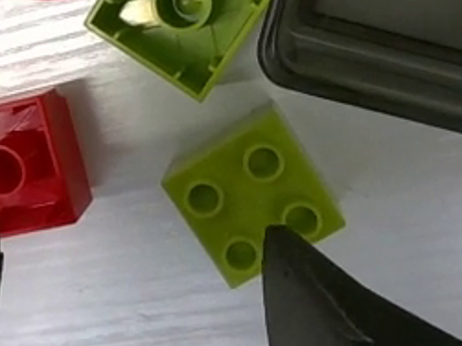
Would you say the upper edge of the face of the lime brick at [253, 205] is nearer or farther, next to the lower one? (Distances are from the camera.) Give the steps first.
Normal (right, down, forward): x=-0.03, y=0.16, z=-0.99
Result: nearer

